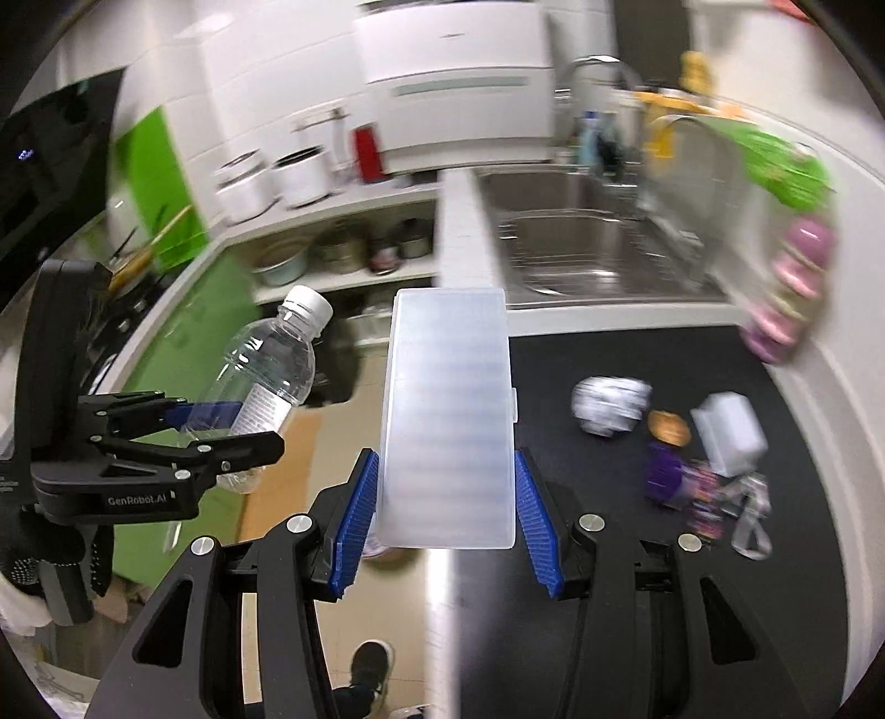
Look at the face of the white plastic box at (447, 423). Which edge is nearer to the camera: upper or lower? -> lower
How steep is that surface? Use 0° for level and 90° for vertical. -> 21 degrees
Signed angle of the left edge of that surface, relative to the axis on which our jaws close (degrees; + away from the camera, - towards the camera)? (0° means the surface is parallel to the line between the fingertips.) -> 2
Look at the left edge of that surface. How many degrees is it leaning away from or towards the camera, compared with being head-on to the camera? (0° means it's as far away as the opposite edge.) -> away by 2 degrees
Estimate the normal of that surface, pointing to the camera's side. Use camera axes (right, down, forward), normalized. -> x=-0.05, y=-0.41, z=-0.91
